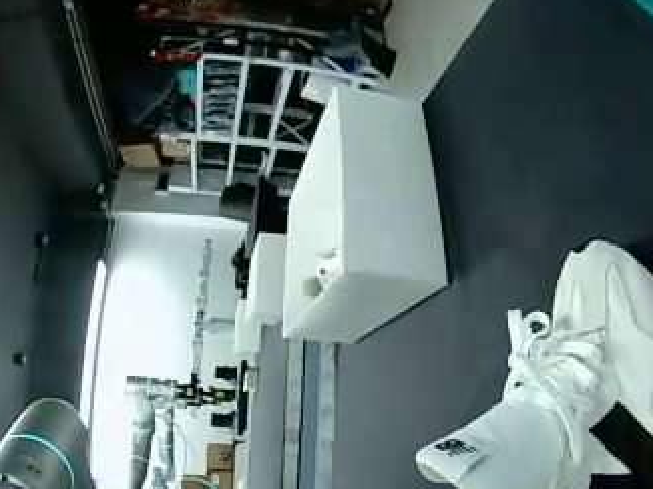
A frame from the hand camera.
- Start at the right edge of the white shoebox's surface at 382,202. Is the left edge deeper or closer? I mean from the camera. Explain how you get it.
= Normal (right, down, forward): [0.32, -0.41, -0.85]
Result: Closer.
